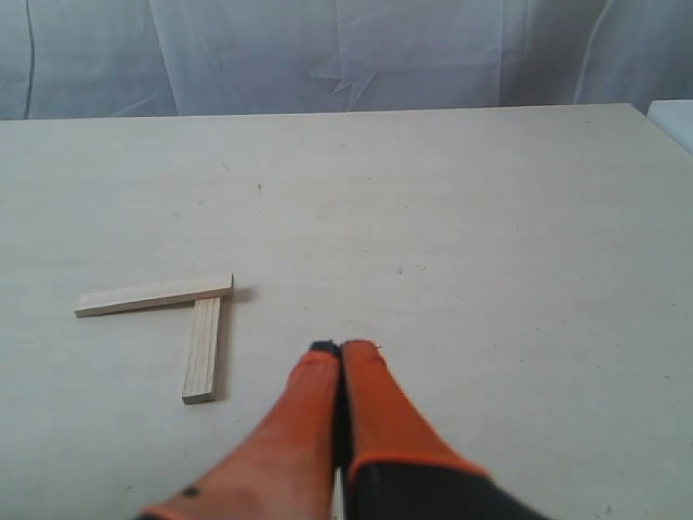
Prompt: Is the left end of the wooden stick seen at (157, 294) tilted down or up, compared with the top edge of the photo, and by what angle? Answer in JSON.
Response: {"direction": "down", "degrees": 9}

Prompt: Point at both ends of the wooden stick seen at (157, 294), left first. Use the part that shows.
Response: (74, 307) and (233, 282)

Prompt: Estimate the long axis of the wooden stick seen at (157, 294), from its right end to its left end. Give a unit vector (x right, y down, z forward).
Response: (-0.99, 0.15, -0.01)

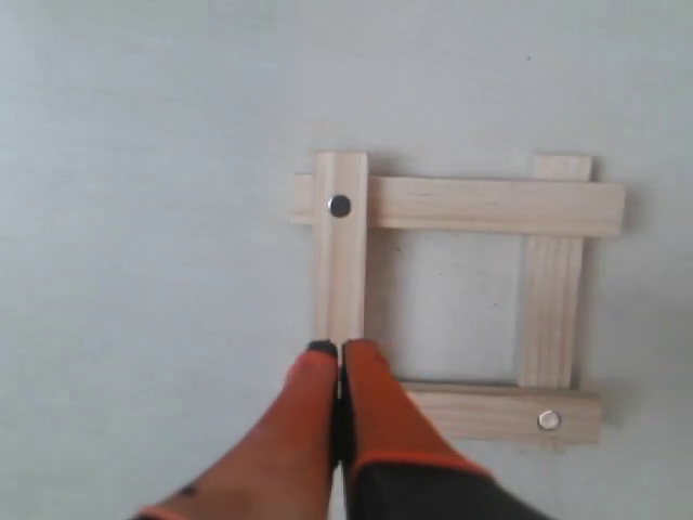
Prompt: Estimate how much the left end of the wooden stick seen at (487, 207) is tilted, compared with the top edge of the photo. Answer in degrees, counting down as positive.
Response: -2

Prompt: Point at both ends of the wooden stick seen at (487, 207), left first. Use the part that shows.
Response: (368, 202) and (623, 212)

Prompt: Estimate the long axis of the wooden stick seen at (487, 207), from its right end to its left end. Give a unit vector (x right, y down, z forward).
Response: (-1.00, -0.05, 0.04)

